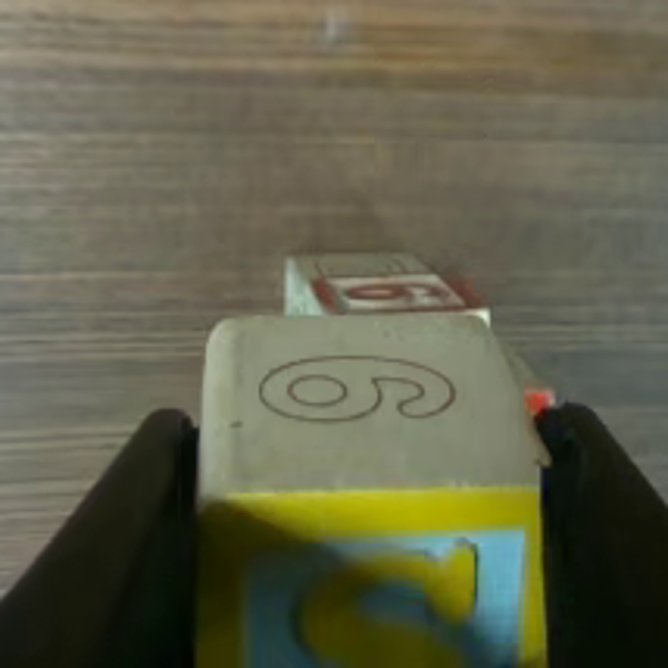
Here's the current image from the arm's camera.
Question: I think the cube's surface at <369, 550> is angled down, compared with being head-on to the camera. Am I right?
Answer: yes

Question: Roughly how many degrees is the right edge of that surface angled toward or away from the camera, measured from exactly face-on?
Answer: 4 degrees away

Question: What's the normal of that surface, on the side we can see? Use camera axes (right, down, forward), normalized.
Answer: x=0.03, y=0.31, z=-0.95

